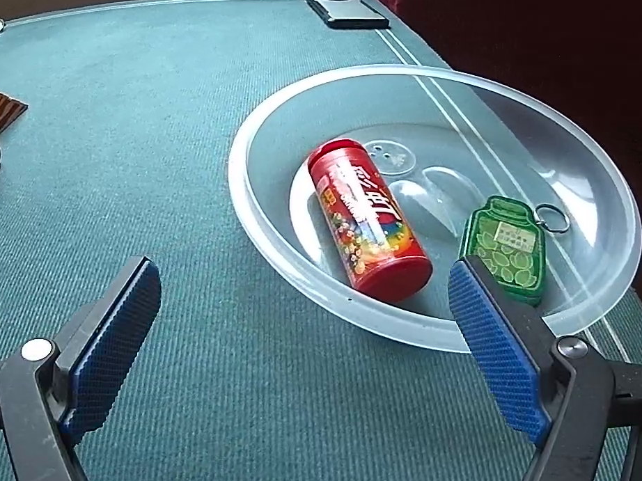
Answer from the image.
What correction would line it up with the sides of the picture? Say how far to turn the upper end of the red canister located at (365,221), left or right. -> Turn it 24 degrees right.
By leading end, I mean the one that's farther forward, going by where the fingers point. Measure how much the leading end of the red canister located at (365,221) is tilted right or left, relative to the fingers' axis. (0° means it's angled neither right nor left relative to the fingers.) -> 14 degrees left.
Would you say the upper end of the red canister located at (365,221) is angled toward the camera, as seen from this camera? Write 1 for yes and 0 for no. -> 0
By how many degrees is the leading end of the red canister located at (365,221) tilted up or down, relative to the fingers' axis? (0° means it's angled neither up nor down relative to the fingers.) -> 22 degrees up.
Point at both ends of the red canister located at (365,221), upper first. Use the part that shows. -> (329,141) and (400,300)
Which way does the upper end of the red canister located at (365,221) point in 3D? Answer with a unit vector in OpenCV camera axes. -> (-0.25, -0.74, 0.62)
